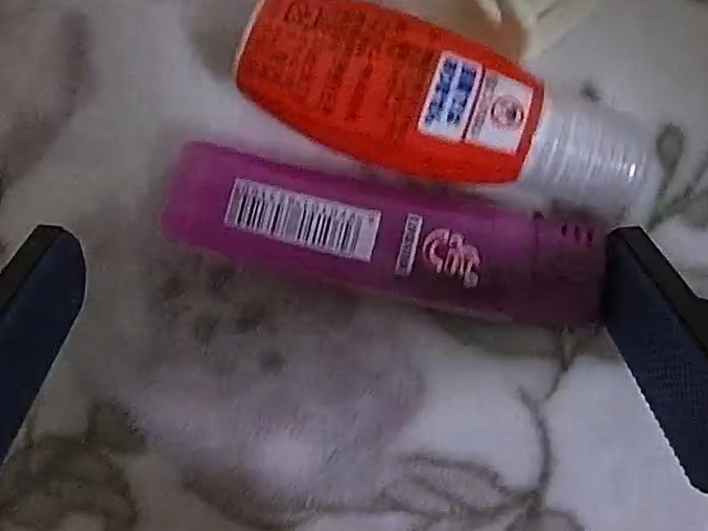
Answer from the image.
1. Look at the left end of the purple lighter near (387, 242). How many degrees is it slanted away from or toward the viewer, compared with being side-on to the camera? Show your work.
Ends: left (170, 184); right (607, 285)
Axis, right to left (right, down, forward): (-0.97, -0.24, 0.00)
Result: toward by 3 degrees
